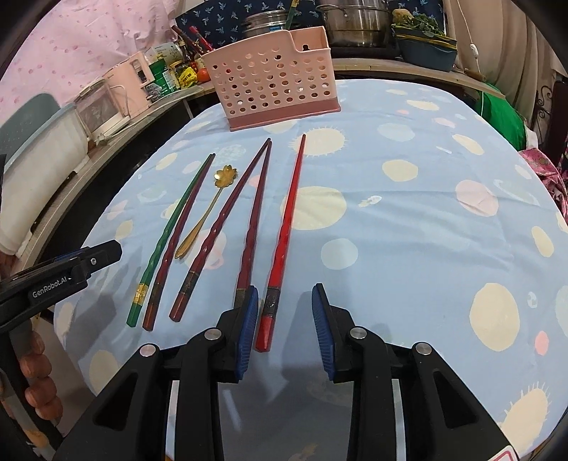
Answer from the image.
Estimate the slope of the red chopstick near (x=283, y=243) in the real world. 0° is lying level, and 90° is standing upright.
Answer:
1 degree
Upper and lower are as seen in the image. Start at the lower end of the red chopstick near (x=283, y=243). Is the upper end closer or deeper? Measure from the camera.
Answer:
deeper
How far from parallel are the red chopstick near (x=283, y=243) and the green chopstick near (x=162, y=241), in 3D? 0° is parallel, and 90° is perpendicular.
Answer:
4 degrees
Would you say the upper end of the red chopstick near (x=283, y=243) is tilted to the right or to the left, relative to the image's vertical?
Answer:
right
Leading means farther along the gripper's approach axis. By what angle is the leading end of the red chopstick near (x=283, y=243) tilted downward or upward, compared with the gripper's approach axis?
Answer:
up by 38 degrees
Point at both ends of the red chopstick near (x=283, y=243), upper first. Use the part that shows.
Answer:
(x=304, y=133) and (x=262, y=352)
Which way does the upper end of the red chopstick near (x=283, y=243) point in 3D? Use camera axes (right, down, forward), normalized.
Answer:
x=0.15, y=-0.76, z=0.63
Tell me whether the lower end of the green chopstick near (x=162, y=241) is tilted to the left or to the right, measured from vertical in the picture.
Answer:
left
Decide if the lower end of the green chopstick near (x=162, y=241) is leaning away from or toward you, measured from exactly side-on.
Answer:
toward
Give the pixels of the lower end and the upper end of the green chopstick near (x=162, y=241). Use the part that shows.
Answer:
(x=130, y=326) and (x=206, y=161)
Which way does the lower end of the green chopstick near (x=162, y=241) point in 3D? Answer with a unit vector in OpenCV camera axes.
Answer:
x=-0.09, y=0.76, z=-0.64
